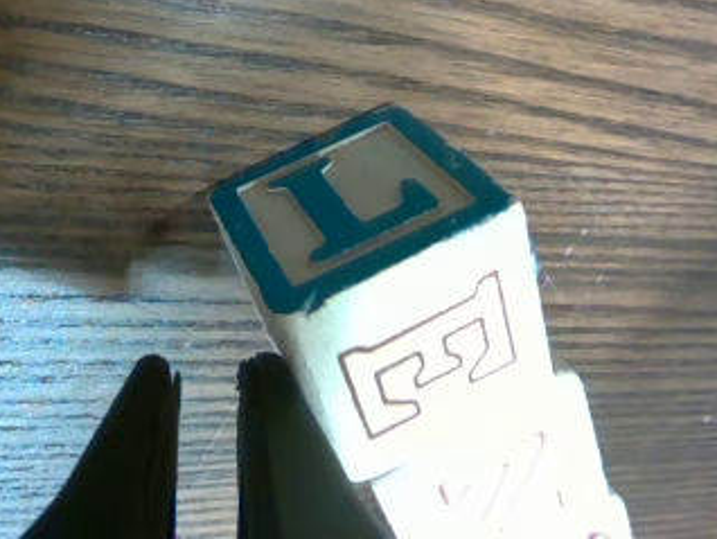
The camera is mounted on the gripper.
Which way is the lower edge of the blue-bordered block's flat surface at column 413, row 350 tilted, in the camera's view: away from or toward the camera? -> Away.
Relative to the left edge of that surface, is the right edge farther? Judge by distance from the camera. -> Yes.
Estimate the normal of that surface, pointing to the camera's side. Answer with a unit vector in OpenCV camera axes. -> [0.41, 0.52, -0.75]
